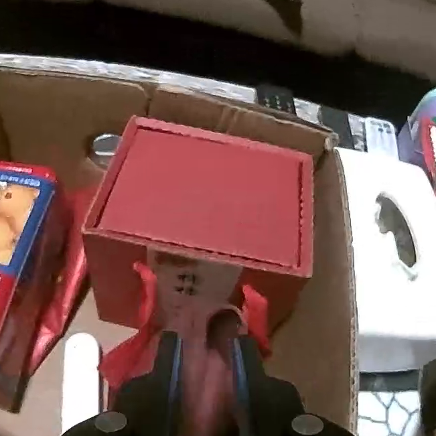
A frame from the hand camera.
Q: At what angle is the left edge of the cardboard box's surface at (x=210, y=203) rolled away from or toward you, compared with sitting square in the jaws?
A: 7° toward me.
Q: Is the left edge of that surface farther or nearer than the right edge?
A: Nearer.
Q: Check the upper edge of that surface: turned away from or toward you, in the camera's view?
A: Away from me.
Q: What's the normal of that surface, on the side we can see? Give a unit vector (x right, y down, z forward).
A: x=0.16, y=-0.58, z=-0.80
